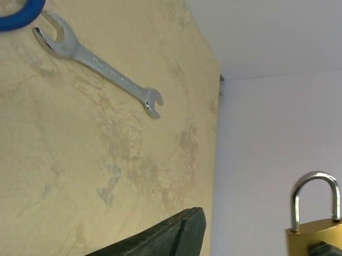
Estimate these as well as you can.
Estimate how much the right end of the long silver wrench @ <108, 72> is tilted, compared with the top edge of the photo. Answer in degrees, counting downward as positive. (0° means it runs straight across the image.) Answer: 33
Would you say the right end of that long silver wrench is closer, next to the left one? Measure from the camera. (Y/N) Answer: N
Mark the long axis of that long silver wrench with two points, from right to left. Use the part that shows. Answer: <165, 109> and <32, 23>
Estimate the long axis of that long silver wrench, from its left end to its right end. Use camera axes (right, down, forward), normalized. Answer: [0.46, 0.26, 0.85]
